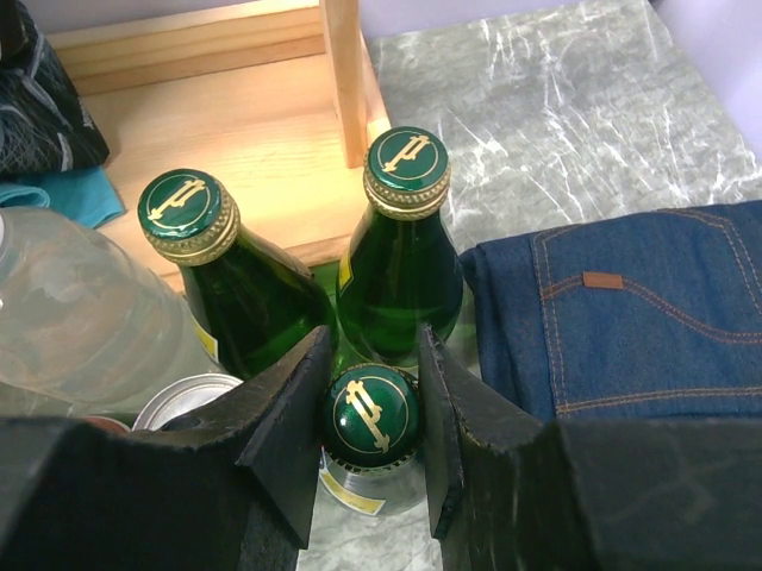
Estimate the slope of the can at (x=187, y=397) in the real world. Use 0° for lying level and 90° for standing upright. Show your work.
Ends: right (x=238, y=373); left (x=131, y=424)
Axis, left to right (right, down, forward): [0.89, -0.42, 0.16]
Up: [0.01, -0.37, -0.93]
Result: 1°

